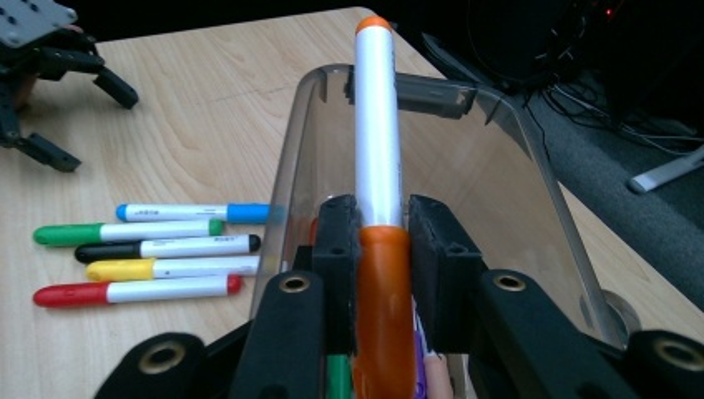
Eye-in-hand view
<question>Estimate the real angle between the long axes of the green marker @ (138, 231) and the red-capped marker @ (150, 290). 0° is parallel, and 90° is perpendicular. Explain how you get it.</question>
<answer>Ends: right (221, 227); left (34, 236)
Axis, left to right (right, down, forward): x=0.98, y=-0.04, z=0.21
Other ends: right (241, 284); left (34, 298)
Other axis, left to right: x=0.98, y=-0.02, z=0.22
Result: 1 degree</answer>
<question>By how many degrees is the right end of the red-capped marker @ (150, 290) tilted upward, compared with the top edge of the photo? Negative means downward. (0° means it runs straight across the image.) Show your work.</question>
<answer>Ends: right (241, 284); left (34, 298)
Result: 4</answer>
